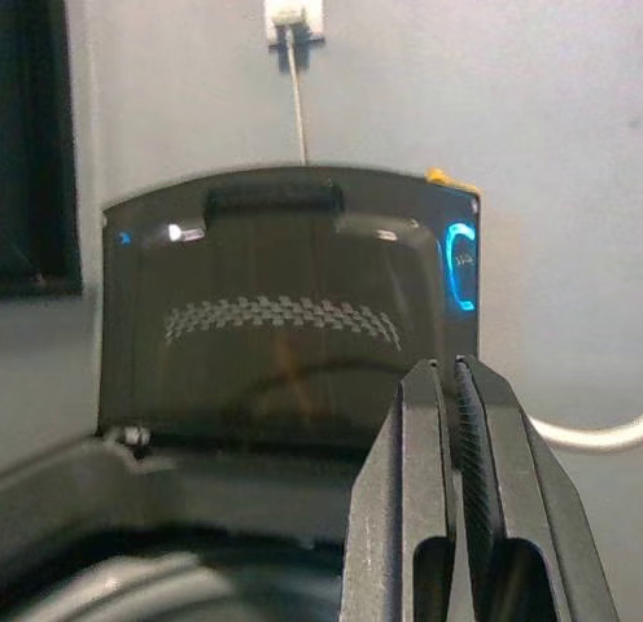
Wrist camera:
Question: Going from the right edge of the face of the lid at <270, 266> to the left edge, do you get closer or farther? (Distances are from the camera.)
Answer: Farther

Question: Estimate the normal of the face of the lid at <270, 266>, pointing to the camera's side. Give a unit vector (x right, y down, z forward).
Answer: [-0.31, 0.16, -0.94]

